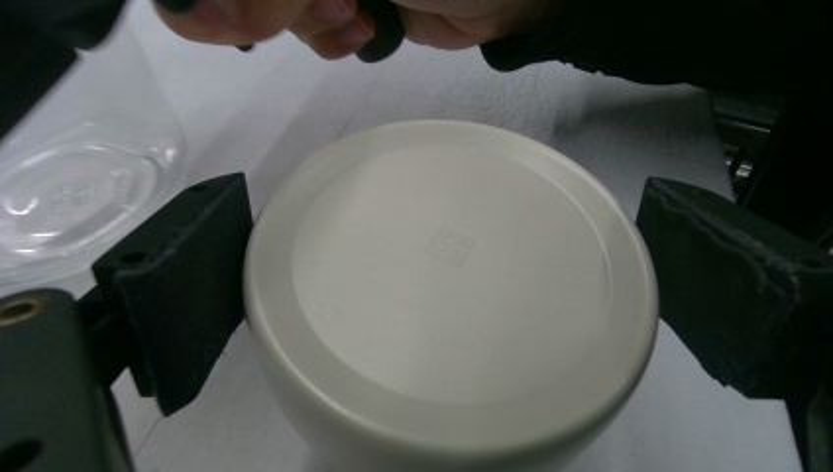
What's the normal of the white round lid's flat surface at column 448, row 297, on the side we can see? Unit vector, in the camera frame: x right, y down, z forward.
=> [0.04, -0.59, -0.81]
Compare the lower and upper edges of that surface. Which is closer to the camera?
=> lower
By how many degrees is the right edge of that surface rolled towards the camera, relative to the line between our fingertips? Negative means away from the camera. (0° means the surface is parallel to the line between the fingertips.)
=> -2
